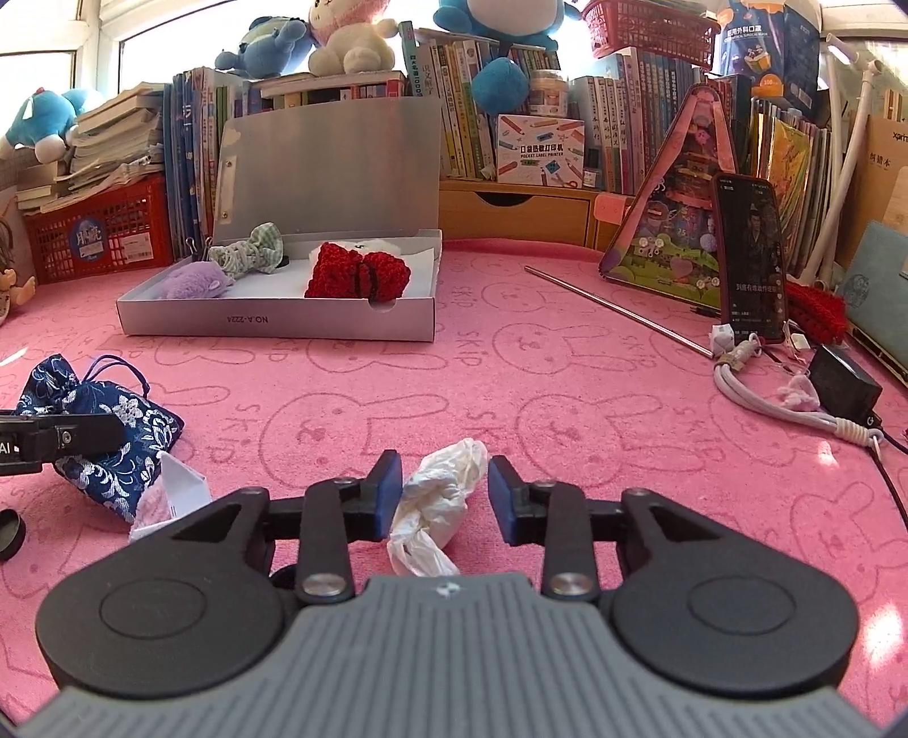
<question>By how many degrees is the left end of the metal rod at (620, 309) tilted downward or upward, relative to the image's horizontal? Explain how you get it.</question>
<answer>Ends: left (524, 267); right (713, 356)
Result: 25 degrees up</answer>
